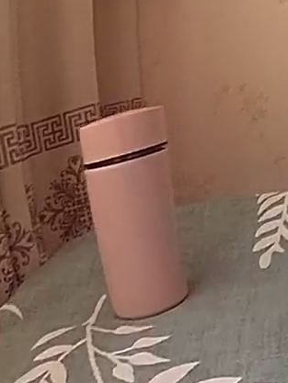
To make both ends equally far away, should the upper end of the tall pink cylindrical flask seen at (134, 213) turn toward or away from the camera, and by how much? Turn it away from the camera by 12°
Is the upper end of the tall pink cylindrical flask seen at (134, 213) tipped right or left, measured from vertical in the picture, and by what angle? Left by 8°
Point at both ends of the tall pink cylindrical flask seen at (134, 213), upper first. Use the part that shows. (123, 112) and (151, 315)
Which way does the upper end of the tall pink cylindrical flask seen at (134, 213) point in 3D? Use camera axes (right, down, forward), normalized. [-0.18, -0.97, -0.16]
